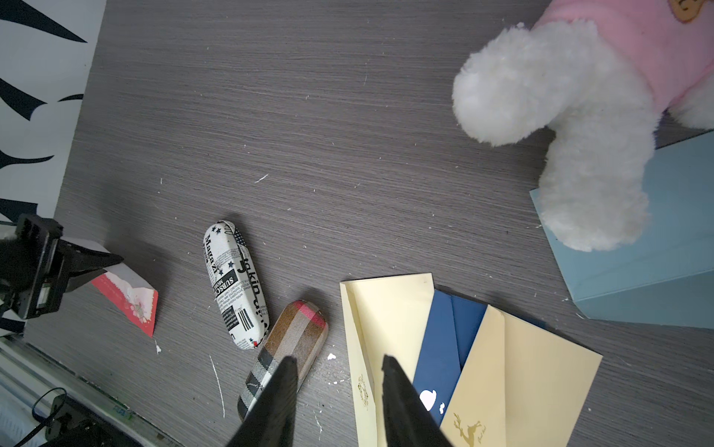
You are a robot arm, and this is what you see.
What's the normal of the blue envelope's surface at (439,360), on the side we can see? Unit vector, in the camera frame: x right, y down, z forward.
[-0.29, -0.10, -0.95]

